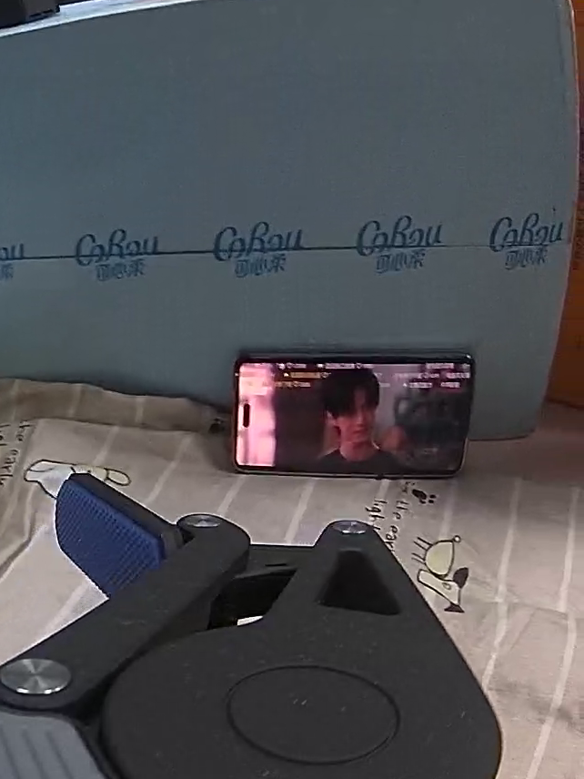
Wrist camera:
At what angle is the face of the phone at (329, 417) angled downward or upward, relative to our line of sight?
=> down by 15 deg
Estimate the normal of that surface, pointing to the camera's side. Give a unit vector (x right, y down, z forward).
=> (0.00, 0.22, -0.98)
